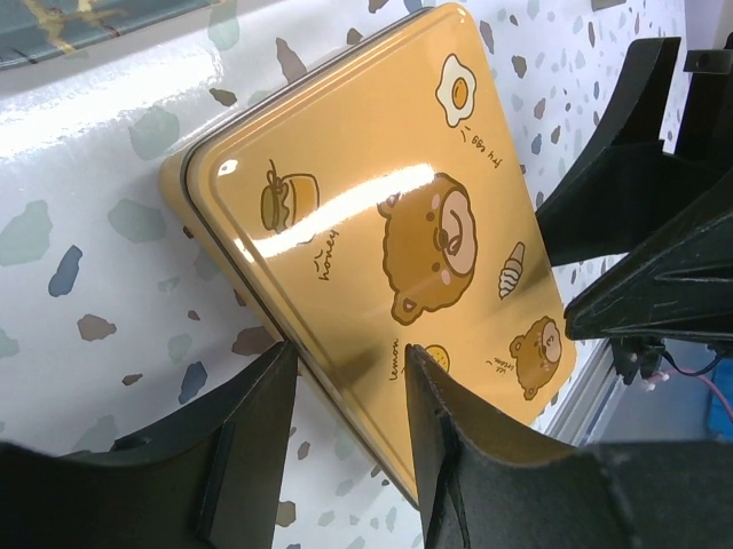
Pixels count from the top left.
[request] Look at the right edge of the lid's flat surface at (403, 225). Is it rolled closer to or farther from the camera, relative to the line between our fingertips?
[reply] farther from the camera
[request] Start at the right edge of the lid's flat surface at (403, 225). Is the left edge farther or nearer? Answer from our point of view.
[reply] nearer
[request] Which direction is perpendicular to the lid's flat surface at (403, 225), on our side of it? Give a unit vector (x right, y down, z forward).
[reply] (0.59, 0.14, -0.80)
